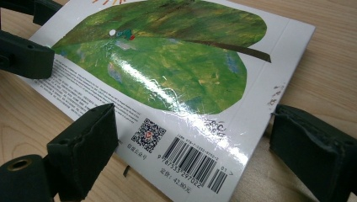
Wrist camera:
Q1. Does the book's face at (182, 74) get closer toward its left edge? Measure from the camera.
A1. No

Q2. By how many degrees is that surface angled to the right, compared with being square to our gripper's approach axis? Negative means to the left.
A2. -13

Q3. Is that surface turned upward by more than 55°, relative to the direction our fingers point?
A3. No

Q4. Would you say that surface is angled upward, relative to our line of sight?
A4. Yes

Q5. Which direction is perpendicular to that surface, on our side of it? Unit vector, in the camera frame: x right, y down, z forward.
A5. x=-0.16, y=-0.41, z=-0.90

